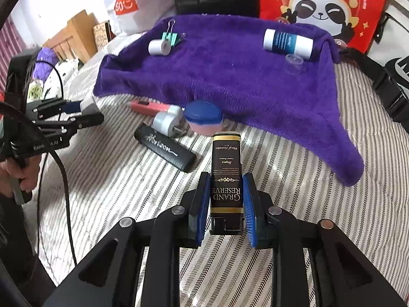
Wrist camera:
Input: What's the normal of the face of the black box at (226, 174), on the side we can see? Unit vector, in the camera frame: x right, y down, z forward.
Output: (-0.12, -0.45, -0.88)
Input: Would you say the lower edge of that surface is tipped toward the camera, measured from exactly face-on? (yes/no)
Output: Yes
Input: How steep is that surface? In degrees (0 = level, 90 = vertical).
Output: 4°
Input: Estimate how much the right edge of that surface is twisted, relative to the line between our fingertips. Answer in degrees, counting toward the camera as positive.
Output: 1
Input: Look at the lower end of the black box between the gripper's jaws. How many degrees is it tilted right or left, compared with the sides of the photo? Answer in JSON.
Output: {"direction": "none", "degrees": 0}
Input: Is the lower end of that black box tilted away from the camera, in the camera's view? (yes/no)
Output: No
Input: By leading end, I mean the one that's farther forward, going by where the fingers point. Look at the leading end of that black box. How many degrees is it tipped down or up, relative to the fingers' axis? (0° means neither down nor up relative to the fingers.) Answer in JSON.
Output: {"direction": "up", "degrees": 42}
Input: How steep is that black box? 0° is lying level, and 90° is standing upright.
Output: 1°
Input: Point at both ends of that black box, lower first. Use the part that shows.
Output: (226, 234) and (226, 131)
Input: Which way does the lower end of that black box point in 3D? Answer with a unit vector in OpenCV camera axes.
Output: (-0.06, 0.90, -0.44)
